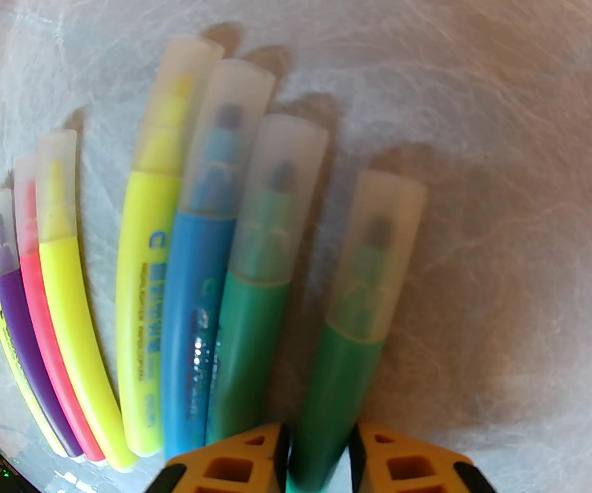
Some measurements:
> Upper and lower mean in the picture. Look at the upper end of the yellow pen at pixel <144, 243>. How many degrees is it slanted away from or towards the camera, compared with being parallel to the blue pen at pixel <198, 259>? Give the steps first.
Ends: upper <197, 37>; lower <145, 456>
Axis, lower to upper (right, down, forward): [0.21, -0.97, -0.13]
Other ends: upper <247, 62>; lower <182, 460>
Other axis, lower to upper: [0.21, -0.97, -0.08]
Result: Towards the camera by 2°.
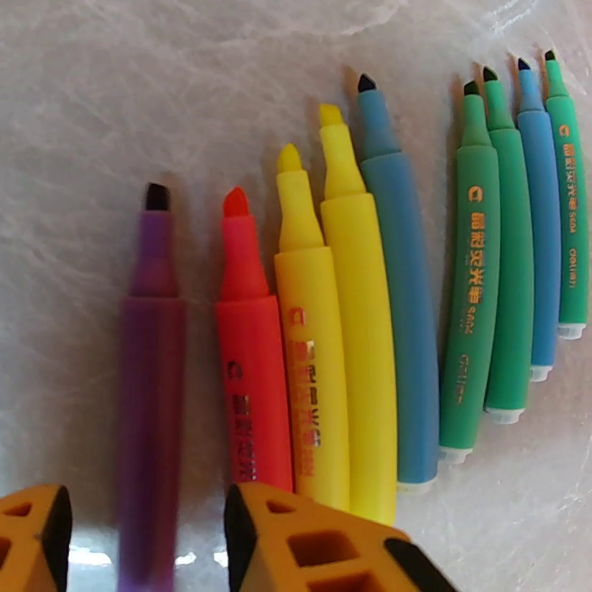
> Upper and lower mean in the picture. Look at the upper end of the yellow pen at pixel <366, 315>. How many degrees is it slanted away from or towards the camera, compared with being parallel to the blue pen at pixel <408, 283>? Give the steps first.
Ends: upper <328, 103>; lower <372, 526>
Axis, lower to upper (right, down, forward): [-0.13, -0.99, -0.03]
Other ends: upper <362, 75>; lower <417, 493>
Other axis, lower to upper: [-0.15, -0.99, -0.03]
Result: 0°.
